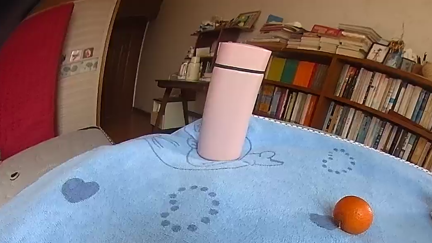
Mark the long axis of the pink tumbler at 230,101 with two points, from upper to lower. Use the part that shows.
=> 250,45 and 214,160
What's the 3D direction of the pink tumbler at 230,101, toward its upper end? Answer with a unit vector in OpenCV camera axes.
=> [0.20, -0.94, -0.29]
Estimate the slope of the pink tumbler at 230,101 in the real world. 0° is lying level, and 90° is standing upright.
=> 85°.
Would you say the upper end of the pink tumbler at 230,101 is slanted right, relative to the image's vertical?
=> Yes.
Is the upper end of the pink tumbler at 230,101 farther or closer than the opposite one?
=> Closer.
